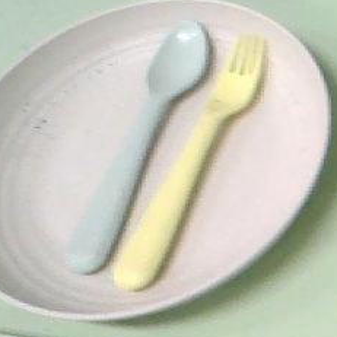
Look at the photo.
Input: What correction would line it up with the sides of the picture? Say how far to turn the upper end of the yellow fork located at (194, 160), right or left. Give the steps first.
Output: Ends: upper (261, 38); lower (123, 287)
Result: turn it 29 deg left
